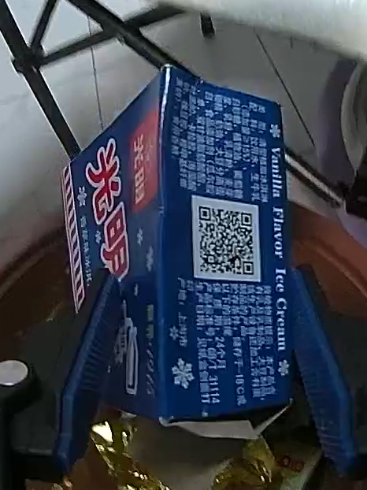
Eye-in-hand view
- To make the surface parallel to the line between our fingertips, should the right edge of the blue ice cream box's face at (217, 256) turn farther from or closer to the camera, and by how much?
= turn it 31 degrees closer to the camera
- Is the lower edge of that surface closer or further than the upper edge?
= closer
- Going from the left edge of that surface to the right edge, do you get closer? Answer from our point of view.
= no
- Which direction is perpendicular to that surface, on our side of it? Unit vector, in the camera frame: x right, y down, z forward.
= x=0.49, y=-0.14, z=-0.86
